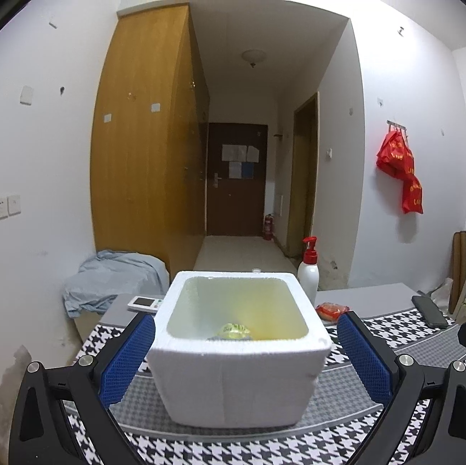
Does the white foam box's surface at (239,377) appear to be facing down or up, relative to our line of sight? down
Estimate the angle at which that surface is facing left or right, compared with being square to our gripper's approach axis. right by 3 degrees
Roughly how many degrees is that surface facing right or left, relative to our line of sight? right by 4 degrees
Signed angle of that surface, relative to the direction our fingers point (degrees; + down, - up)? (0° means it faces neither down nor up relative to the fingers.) 2
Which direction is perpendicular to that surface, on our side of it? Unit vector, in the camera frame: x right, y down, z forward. (0.01, 0.23, -0.97)
